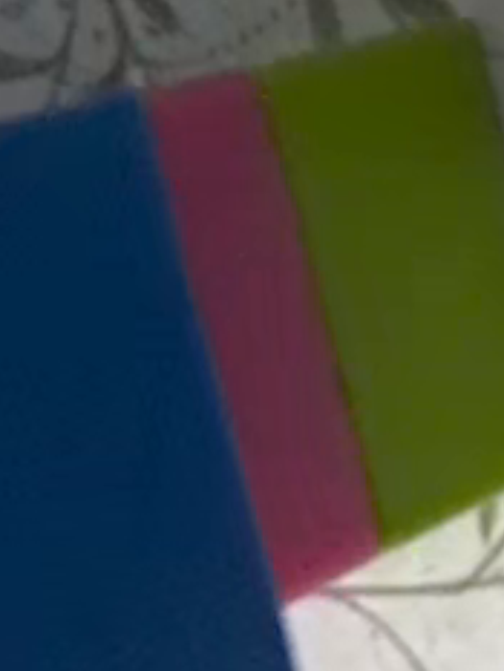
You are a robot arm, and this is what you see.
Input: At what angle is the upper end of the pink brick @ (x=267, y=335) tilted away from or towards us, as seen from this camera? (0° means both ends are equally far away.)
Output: Towards us by 8°
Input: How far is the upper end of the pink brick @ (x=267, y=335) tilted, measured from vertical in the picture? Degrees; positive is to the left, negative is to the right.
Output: 15
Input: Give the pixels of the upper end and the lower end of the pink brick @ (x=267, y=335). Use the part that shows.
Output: (x=197, y=79) and (x=335, y=589)
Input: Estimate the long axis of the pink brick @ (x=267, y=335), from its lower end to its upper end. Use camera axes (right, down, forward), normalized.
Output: x=-0.27, y=-0.95, z=-0.14
